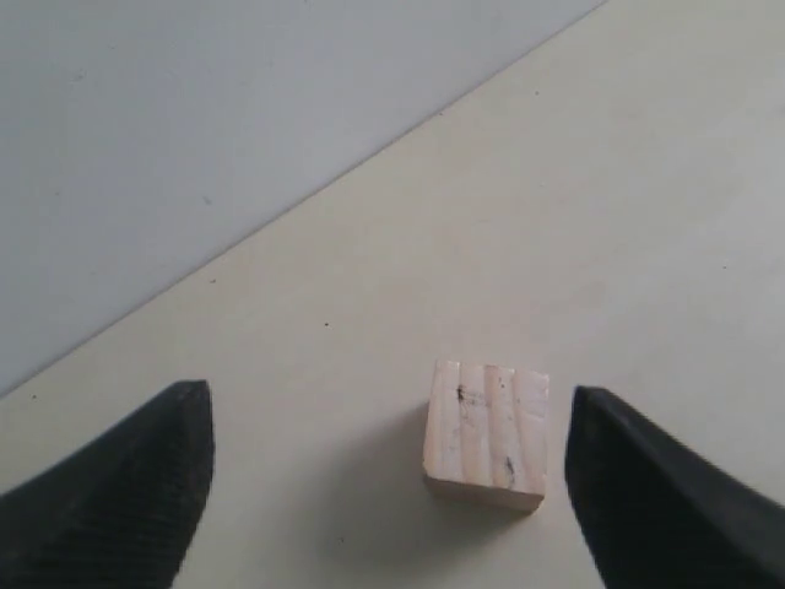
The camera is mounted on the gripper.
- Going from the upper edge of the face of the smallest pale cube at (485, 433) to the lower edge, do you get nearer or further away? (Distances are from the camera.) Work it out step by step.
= Normal (right, down, forward): [-0.10, -0.45, -0.89]
Result: nearer
